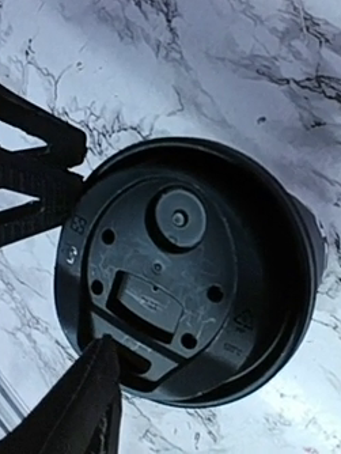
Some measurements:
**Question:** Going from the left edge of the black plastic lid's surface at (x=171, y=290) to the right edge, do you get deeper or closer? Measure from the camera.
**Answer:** Closer

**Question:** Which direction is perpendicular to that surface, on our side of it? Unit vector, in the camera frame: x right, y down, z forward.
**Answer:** x=-0.47, y=0.04, z=-0.88

